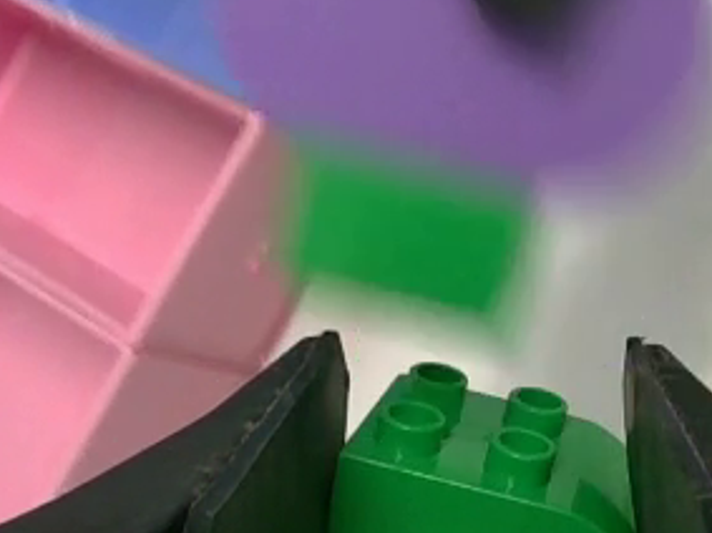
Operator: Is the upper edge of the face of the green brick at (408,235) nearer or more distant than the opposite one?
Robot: nearer
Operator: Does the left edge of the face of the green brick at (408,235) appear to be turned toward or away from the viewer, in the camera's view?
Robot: away
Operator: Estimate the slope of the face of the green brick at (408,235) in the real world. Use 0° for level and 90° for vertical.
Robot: 24 degrees
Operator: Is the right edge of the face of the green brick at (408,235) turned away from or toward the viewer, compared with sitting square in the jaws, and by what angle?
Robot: 5 degrees toward
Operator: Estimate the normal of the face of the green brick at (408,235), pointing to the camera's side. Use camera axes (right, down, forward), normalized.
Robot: x=-0.26, y=0.17, z=-0.95
